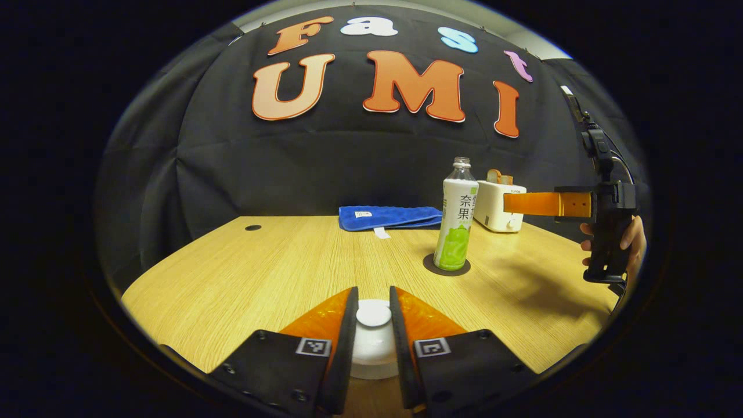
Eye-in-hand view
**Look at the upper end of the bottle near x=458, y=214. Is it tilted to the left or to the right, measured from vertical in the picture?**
right

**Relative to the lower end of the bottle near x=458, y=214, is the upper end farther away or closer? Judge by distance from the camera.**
closer

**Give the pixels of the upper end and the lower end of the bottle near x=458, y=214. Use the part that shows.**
x=463, y=157 and x=446, y=270

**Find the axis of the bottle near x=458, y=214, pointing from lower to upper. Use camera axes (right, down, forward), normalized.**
[-0.01, -0.96, -0.28]

